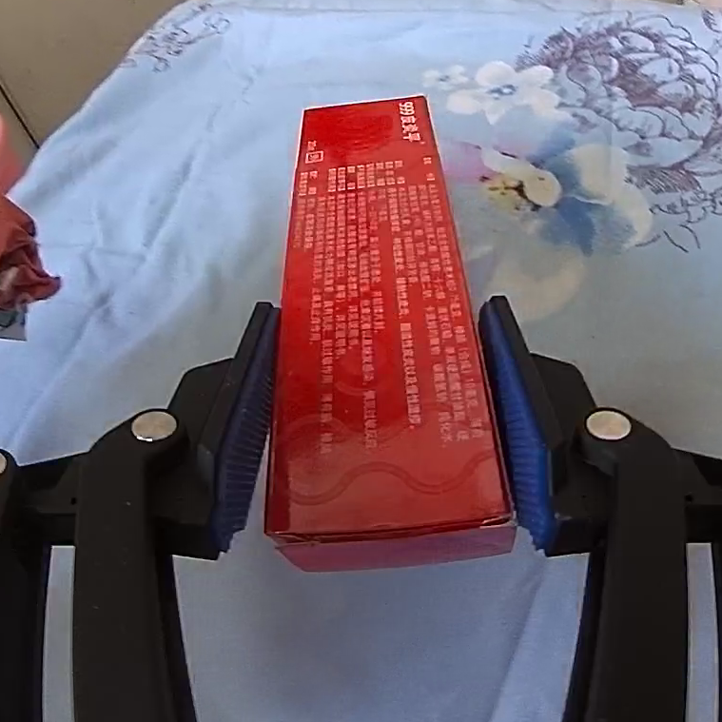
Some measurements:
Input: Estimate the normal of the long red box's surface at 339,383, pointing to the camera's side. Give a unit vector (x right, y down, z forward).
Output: (-0.17, -0.56, -0.81)
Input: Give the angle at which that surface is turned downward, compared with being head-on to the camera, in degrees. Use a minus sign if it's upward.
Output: -32
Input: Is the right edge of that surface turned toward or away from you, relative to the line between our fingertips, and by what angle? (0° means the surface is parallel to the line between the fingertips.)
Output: 9° toward.
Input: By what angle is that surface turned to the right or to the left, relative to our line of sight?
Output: 14° left.
